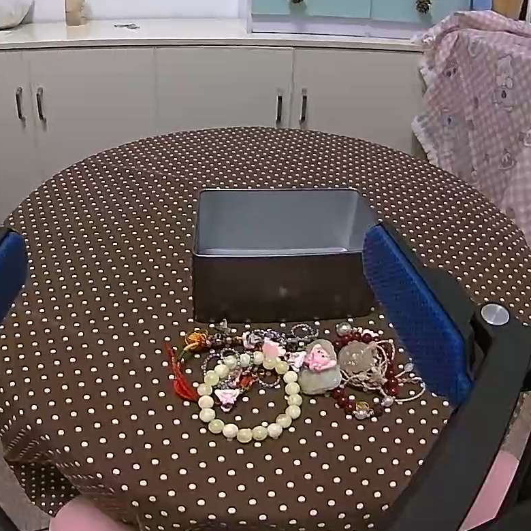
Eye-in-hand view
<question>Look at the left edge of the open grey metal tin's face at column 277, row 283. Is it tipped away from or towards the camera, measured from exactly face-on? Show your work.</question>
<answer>Normal (right, down, forward): [0.10, 0.64, -0.76]
Result: towards</answer>
